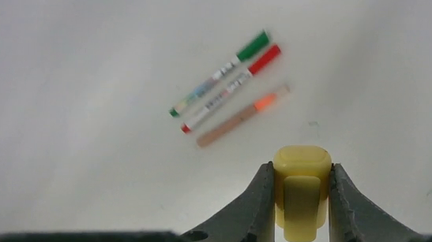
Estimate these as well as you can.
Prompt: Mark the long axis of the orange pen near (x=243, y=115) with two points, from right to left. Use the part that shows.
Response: (x=288, y=86) and (x=198, y=144)

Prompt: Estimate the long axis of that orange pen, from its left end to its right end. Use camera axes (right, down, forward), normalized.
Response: (0.80, -0.54, -0.25)

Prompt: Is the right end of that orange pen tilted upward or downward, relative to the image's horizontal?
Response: upward

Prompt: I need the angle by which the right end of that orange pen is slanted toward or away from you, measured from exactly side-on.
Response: toward me by 10°

